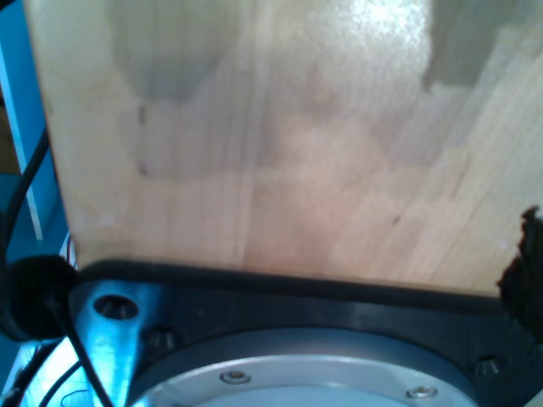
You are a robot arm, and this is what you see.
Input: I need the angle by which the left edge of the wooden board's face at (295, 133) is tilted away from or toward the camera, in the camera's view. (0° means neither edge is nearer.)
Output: 2 degrees toward.
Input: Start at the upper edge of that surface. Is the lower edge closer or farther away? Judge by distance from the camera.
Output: Farther away.
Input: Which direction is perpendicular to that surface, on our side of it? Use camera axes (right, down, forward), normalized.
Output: x=-0.01, y=0.67, z=-0.74
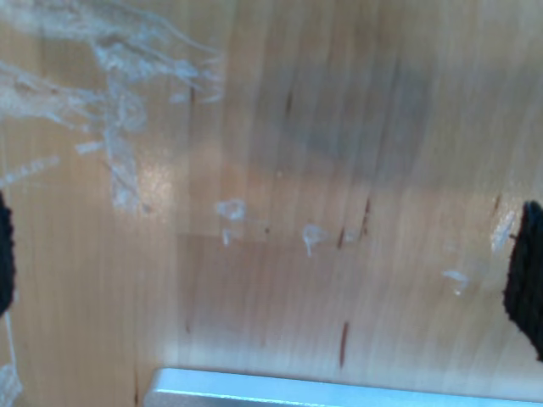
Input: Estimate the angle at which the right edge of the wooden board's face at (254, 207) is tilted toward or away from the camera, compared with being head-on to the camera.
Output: 8 degrees toward.
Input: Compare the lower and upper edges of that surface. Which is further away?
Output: Lower.
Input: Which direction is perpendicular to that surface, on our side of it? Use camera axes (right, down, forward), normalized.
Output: x=-0.09, y=0.48, z=-0.87
